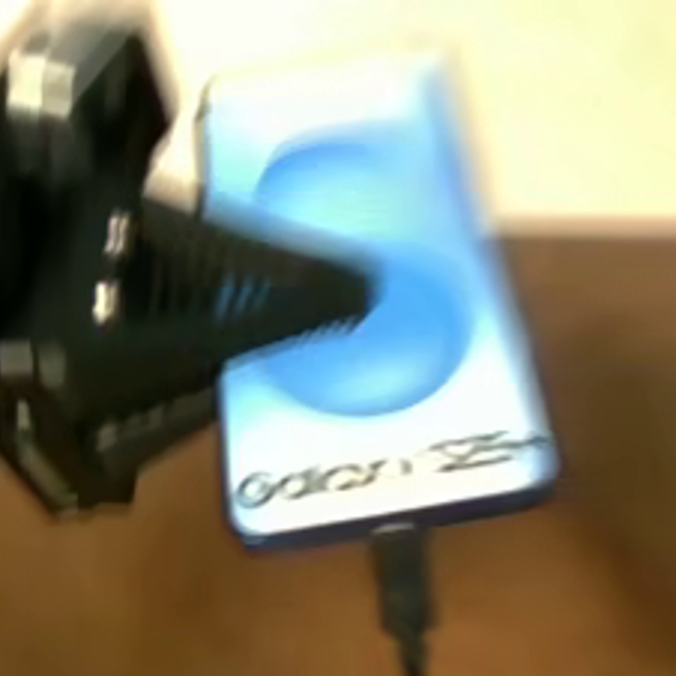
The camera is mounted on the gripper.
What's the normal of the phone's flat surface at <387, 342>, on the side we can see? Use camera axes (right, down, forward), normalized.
(-0.14, -0.66, -0.74)
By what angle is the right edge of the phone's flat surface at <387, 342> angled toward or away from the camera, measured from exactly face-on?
Toward by 7 degrees.
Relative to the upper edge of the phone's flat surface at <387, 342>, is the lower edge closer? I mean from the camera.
Yep.
